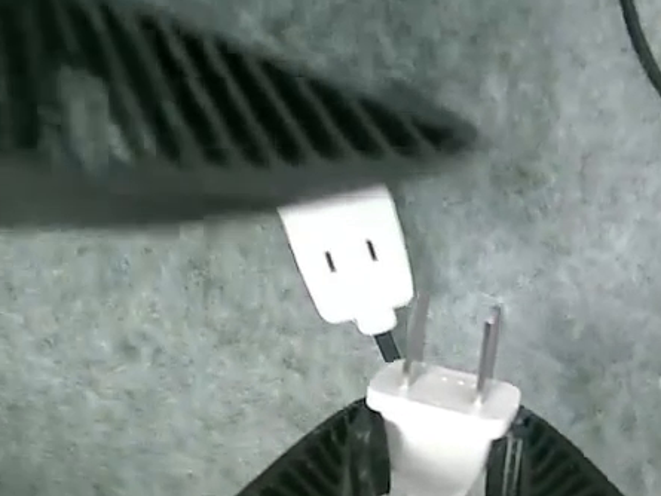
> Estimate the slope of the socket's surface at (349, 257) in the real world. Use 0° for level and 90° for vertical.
5 deg
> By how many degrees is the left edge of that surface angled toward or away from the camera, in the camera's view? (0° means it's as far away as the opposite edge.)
1 deg toward
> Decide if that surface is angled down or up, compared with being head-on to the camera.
down
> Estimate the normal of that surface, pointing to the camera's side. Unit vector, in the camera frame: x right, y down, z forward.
x=-0.01, y=0.28, z=-0.96
